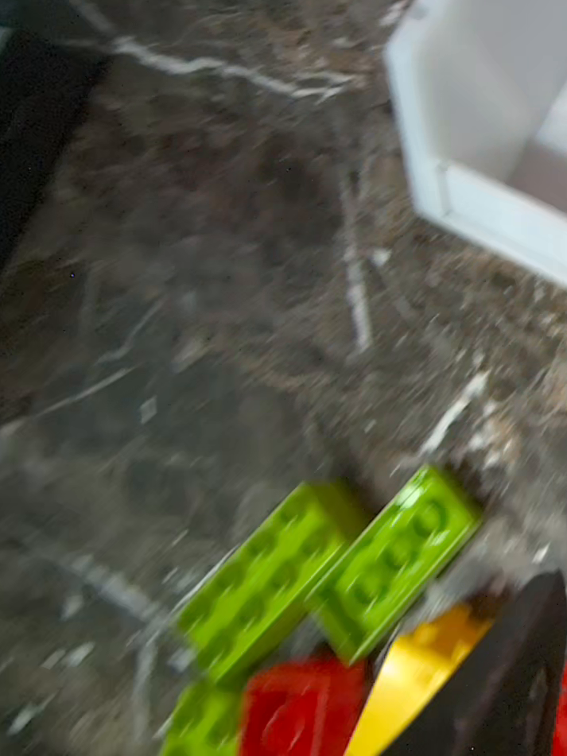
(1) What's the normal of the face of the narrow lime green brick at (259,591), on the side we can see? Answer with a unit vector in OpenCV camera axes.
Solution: [-0.67, -0.09, -0.74]
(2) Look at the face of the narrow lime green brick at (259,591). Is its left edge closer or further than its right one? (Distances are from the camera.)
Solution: Further.
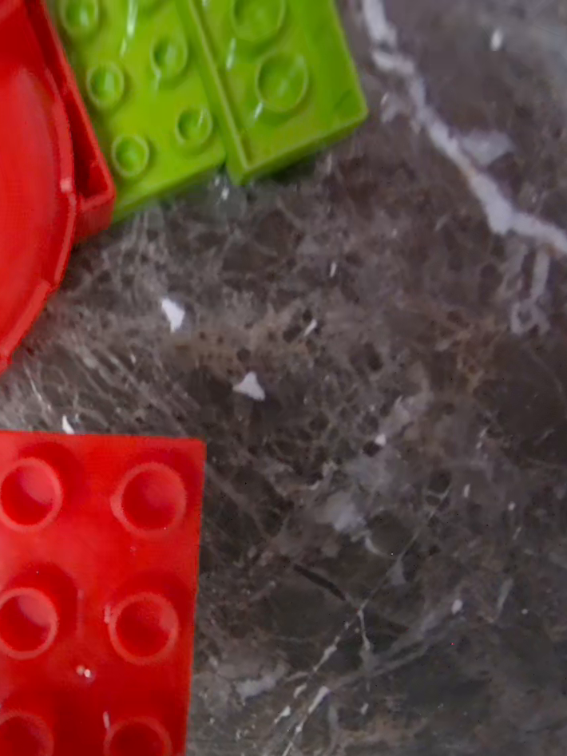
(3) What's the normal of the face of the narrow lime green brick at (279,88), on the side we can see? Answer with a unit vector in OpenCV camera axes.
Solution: [0.30, -0.07, -0.95]
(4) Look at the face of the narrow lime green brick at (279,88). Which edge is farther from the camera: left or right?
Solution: Right.
